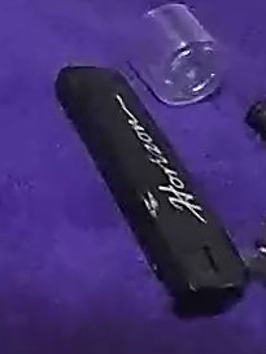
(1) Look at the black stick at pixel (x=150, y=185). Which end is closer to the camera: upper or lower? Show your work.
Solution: Ends: upper (x=71, y=63); lower (x=222, y=311)
Axis, lower to upper (right, down, forward): [-0.41, -0.70, 0.58]
Result: lower
